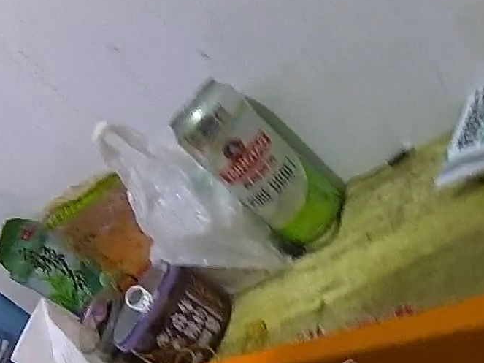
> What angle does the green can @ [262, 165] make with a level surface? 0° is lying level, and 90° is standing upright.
90 deg
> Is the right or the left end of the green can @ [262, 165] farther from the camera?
right
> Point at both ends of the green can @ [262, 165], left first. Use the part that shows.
[190, 98] and [334, 232]
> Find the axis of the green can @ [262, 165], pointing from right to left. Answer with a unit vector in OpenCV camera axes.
x=-0.73, y=-0.64, z=-0.23
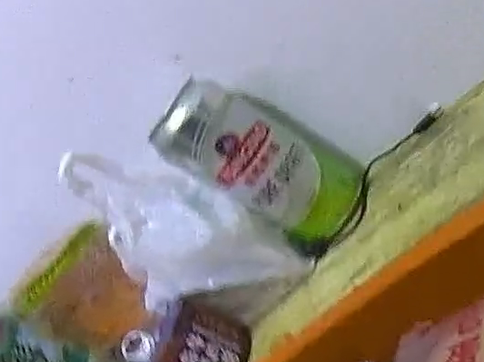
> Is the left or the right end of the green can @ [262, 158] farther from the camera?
right
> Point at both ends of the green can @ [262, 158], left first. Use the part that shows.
[169, 102] and [353, 217]
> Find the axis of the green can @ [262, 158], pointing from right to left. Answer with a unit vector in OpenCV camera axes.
x=-0.83, y=-0.53, z=-0.17
